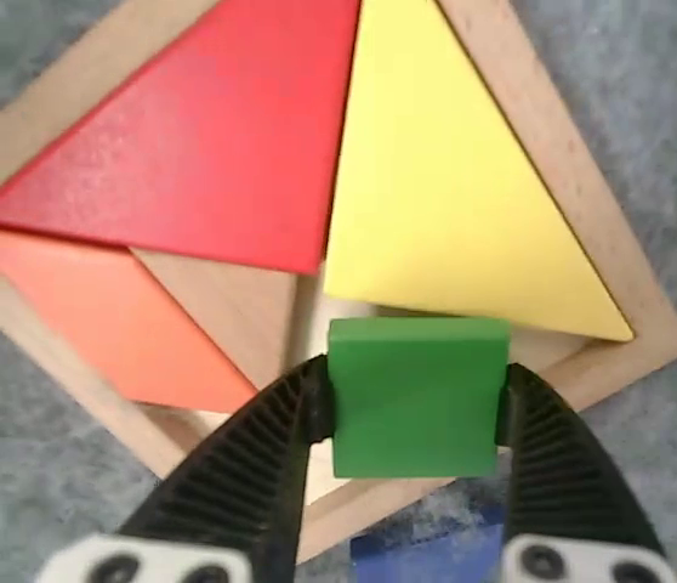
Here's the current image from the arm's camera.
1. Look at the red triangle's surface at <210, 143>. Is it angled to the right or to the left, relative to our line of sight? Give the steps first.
Normal (right, down, forward): x=-0.09, y=0.35, z=-0.93
Result: to the left
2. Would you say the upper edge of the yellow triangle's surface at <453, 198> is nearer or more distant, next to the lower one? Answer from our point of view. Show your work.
Normal (right, down, forward): x=-0.07, y=0.37, z=-0.93
Result: nearer
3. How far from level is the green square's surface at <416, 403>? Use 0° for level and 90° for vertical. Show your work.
Normal (right, down, forward): x=-0.09, y=0.36, z=-0.93
Up: x=-0.08, y=0.38, z=-0.92
Result: 1 deg
